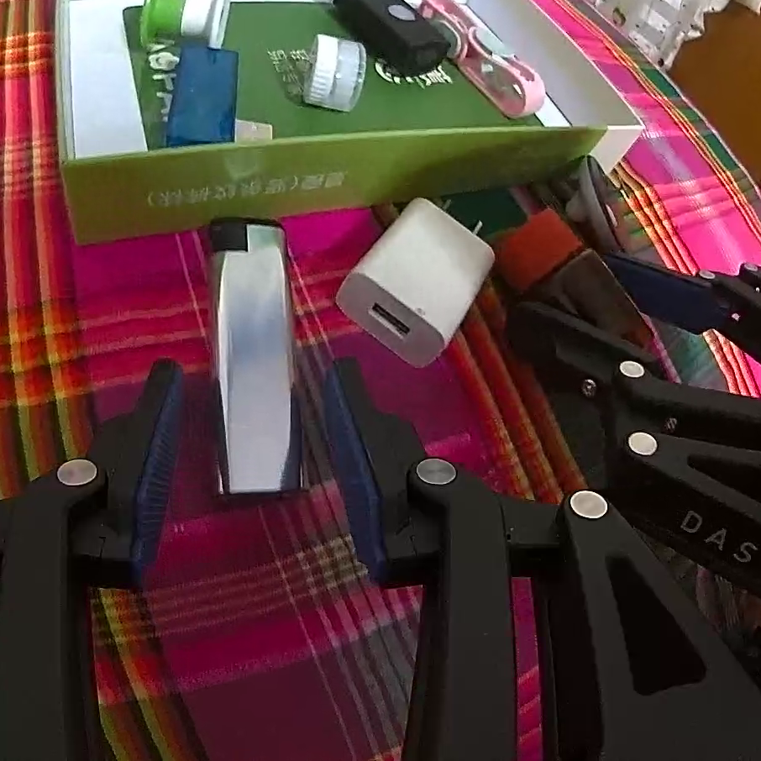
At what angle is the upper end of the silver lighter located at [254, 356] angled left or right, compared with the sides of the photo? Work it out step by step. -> Ends: upper [246, 217]; lower [263, 494]
Result: left by 3 degrees
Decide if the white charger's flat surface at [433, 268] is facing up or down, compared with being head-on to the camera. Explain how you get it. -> Normal (right, down, forward): (0.37, -0.35, -0.86)
Result: up
